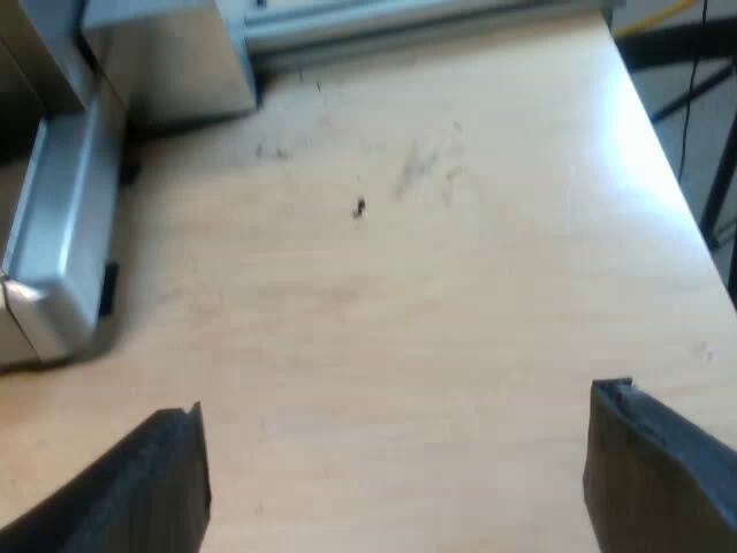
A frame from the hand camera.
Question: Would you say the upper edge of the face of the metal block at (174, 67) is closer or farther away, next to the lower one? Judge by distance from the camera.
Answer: Closer.

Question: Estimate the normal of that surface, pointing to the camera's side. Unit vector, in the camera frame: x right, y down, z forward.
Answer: (0.17, 0.79, -0.59)

